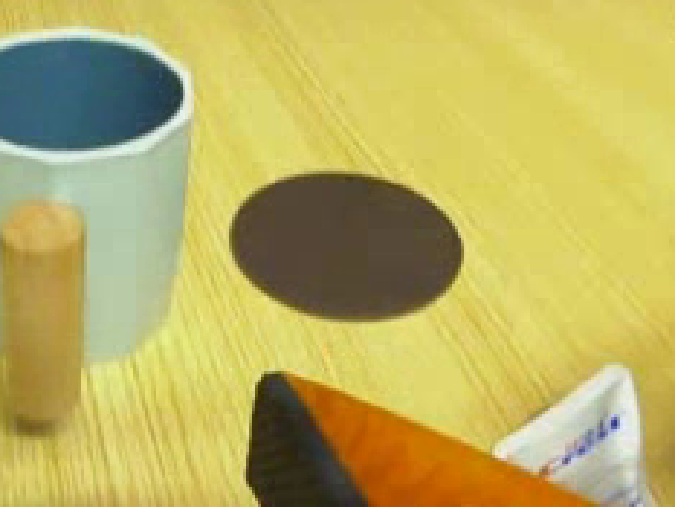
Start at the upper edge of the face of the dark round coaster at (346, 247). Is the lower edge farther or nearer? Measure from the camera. Nearer
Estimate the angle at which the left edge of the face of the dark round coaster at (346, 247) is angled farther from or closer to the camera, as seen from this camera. Closer by 13°
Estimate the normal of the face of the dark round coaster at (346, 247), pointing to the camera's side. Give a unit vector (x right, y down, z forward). x=0.17, y=-0.67, z=-0.73
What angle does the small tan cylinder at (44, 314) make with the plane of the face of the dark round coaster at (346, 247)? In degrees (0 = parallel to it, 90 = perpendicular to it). 80°
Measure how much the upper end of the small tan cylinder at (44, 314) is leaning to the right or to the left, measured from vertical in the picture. Right by 1°
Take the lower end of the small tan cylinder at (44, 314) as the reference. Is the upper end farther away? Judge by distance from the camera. No
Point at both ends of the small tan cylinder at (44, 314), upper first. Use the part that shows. (46, 201) and (42, 427)
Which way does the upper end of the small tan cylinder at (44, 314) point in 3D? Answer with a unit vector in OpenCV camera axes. x=0.16, y=-0.78, z=-0.60
